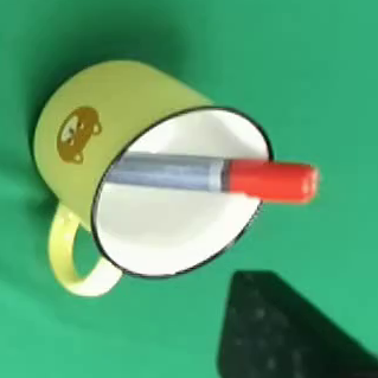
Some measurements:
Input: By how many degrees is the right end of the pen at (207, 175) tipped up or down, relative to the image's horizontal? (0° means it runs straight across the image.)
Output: 5 degrees down.
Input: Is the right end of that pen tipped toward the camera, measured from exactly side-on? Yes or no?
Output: Yes.
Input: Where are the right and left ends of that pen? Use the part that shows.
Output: (317, 186) and (106, 166)
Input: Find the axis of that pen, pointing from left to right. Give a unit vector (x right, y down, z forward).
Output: [0.97, 0.11, -0.21]
